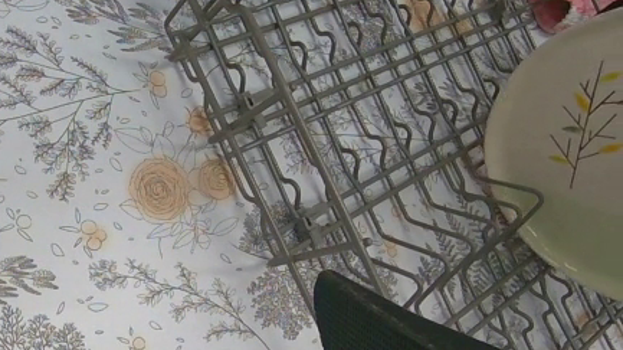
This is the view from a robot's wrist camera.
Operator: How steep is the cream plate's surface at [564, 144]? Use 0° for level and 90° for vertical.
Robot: 78 degrees
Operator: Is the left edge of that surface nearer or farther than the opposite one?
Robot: Farther
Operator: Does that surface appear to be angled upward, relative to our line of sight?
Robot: No
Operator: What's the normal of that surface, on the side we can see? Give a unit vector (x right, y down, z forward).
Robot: (-0.55, 0.29, -0.78)
